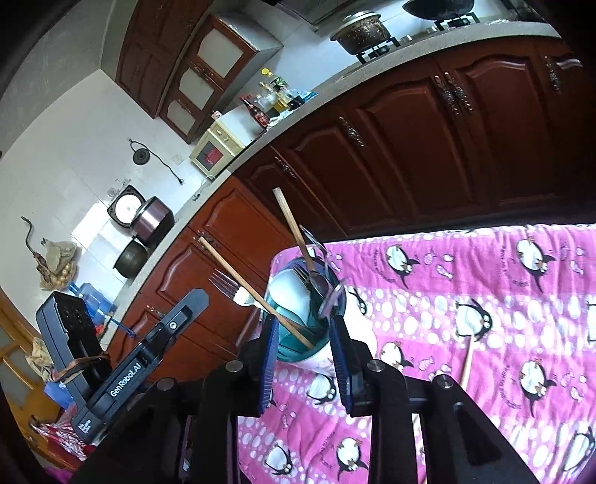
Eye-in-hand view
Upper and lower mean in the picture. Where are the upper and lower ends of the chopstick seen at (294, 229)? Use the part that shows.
(275, 187) and (313, 271)
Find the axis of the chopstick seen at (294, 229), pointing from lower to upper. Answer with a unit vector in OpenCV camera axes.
x=-0.40, y=-0.90, z=-0.17
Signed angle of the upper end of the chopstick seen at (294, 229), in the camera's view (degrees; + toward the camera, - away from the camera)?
7
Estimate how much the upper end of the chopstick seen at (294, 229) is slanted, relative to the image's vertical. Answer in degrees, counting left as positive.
24
